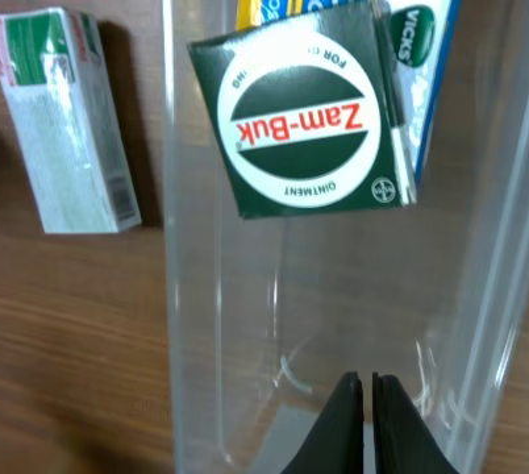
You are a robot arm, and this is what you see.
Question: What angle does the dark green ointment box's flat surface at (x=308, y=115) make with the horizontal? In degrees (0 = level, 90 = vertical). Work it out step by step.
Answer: Normal (right, down, forward): (-0.48, 0.35, -0.80)
Up: (-0.37, 0.28, -0.89)
Result: 9 deg

